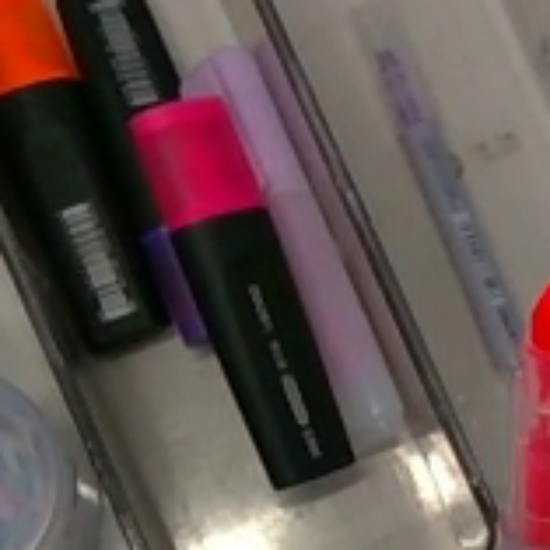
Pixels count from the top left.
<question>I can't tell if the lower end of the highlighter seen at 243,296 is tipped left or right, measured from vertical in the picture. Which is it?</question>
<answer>Right</answer>
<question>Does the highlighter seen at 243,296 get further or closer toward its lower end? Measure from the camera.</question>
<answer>Closer</answer>
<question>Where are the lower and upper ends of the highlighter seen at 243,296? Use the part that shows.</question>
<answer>316,480 and 168,102</answer>
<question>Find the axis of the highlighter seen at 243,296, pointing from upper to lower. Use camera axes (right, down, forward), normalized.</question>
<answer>[0.34, 0.92, -0.17]</answer>
